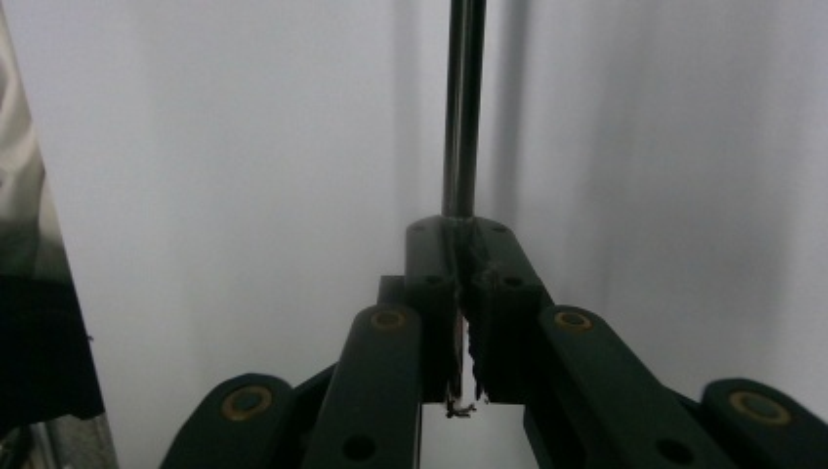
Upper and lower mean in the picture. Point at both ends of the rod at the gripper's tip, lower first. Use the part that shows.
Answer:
(459,218) and (466,0)
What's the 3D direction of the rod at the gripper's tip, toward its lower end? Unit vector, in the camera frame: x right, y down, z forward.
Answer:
[0.00, 0.95, 0.32]
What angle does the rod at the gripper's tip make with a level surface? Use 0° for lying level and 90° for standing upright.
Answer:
6°
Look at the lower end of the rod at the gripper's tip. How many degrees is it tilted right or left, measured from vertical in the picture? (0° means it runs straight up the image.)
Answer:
Left by 2°
